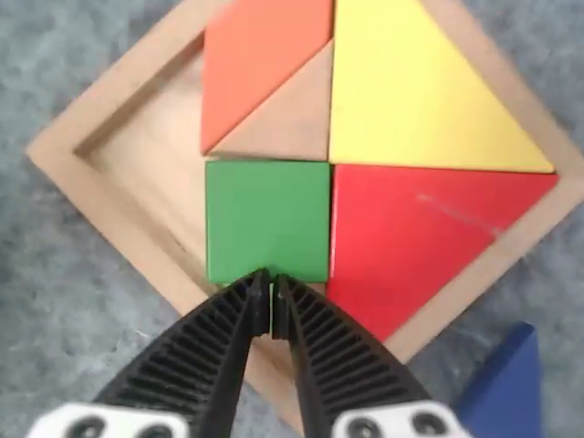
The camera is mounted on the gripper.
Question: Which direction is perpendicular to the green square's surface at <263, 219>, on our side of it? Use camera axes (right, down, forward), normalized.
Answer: x=0.00, y=0.09, z=-1.00

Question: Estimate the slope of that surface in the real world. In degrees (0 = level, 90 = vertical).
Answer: 3 degrees.

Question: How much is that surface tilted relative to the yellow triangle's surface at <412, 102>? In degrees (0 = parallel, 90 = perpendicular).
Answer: 2 degrees.

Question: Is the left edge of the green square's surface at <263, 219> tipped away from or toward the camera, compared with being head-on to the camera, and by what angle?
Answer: 4 degrees away from the camera.

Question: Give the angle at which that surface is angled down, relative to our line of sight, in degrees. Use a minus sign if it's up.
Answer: 5

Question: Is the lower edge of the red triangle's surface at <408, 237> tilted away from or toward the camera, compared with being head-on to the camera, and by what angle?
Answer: 7 degrees away from the camera.

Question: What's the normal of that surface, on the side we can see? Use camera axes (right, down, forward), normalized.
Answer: x=0.02, y=0.08, z=-1.00

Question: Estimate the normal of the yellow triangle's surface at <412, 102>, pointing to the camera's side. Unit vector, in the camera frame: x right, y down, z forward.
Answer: x=0.04, y=0.08, z=-1.00

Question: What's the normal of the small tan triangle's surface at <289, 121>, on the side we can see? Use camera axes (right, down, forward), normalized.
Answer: x=0.00, y=0.10, z=-0.99

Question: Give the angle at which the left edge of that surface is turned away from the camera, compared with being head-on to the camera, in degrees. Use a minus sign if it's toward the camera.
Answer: 0

